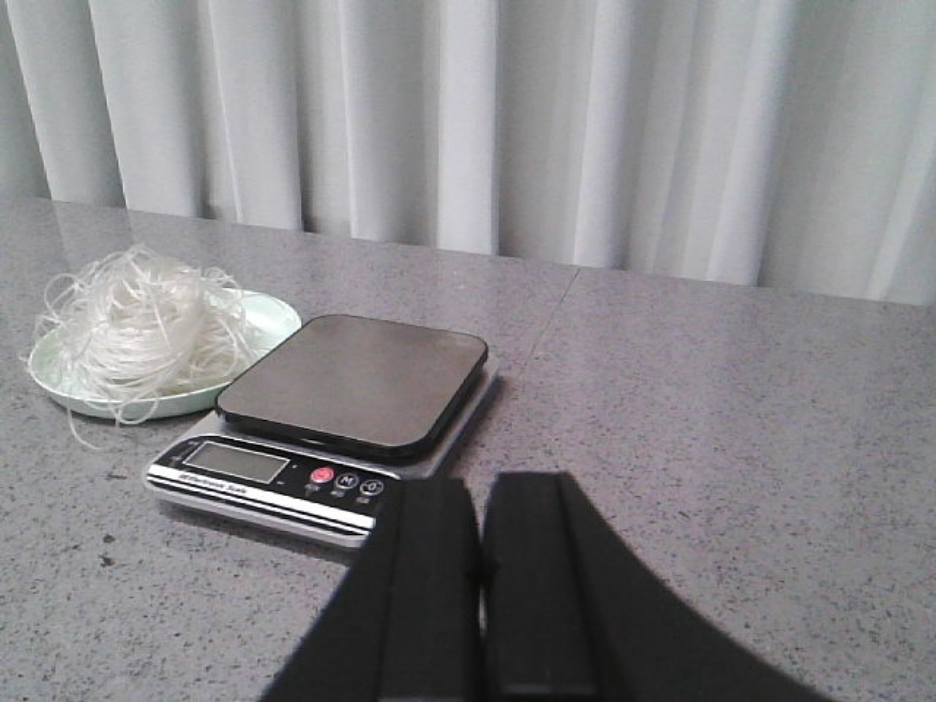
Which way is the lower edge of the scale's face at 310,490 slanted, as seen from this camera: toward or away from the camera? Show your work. Normal (right, down, forward): (-0.02, -0.83, -0.56)
Result: toward
